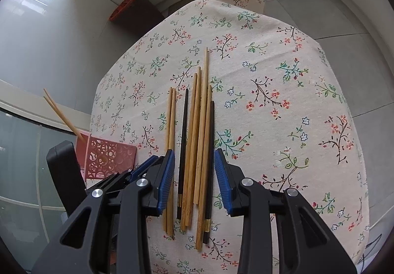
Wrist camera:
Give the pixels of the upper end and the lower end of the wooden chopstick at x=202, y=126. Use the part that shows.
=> x=207, y=47 and x=195, y=204
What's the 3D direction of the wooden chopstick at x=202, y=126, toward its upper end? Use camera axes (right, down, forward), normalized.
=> (0.08, -0.99, 0.14)
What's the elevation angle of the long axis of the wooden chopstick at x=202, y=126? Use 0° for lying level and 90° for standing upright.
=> 1 degree
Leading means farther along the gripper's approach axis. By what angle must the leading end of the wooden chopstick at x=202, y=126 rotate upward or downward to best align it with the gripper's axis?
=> Turn it 60 degrees downward
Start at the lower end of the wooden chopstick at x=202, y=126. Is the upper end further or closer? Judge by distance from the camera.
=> Further
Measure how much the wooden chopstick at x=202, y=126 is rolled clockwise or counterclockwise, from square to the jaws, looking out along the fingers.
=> 5 degrees clockwise
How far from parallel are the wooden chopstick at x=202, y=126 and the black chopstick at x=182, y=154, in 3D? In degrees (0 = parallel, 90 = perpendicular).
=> 2 degrees
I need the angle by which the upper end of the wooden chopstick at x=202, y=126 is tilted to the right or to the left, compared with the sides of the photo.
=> 4 degrees to the right
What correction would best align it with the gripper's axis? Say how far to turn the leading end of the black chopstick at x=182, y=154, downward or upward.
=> Turn it 59 degrees downward
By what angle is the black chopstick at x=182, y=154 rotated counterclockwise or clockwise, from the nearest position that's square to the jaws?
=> 4 degrees clockwise
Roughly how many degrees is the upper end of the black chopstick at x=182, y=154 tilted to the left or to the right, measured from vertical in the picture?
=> 4 degrees to the right
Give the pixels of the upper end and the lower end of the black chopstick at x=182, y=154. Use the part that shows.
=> x=187, y=88 and x=178, y=219
